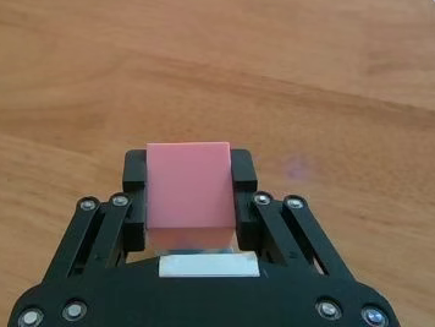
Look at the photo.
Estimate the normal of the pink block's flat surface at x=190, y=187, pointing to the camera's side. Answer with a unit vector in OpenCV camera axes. [0.03, -0.43, -0.90]
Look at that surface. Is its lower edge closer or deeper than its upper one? closer
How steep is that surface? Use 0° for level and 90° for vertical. 4°
